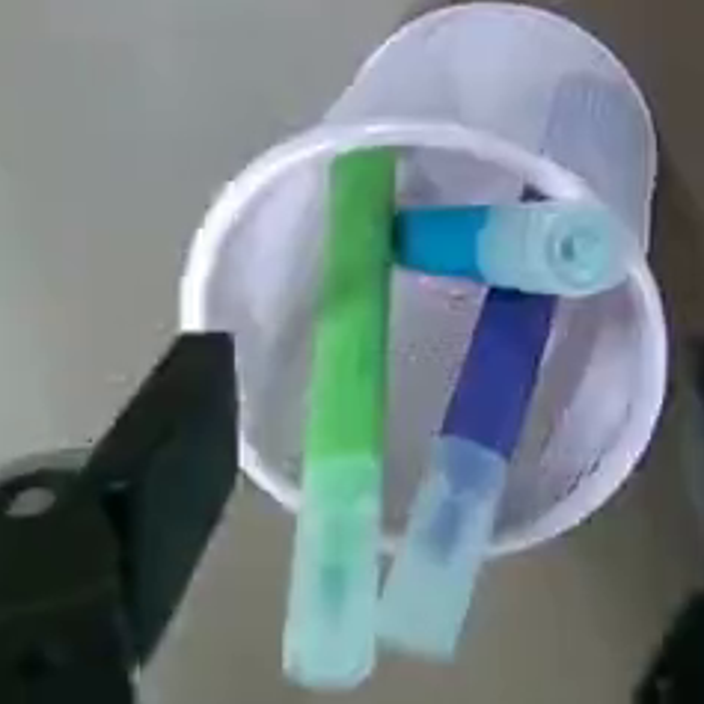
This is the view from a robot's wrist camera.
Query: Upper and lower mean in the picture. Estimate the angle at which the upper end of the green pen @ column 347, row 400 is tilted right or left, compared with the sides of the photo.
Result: 5° right
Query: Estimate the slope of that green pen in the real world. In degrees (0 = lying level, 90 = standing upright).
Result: 58°
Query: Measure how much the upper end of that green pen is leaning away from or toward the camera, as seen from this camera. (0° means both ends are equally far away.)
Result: 27° away from the camera
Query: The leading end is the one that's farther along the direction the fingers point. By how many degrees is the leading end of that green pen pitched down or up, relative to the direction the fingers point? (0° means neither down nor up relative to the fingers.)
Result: 39° up
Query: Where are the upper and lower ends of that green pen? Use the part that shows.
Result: column 367, row 148 and column 323, row 687
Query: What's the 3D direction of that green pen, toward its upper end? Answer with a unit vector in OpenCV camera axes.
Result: (0.06, -0.89, 0.46)
